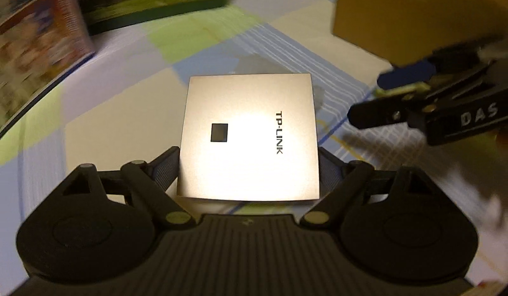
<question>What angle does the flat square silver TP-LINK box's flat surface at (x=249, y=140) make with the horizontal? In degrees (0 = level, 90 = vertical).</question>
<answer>18°</answer>
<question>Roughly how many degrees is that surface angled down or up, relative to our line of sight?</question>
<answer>up by 15°</answer>
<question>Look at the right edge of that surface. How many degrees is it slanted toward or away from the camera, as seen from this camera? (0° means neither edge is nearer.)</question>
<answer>toward by 4°</answer>
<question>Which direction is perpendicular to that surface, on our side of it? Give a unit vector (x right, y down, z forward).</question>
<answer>(-0.06, -0.23, -0.97)</answer>
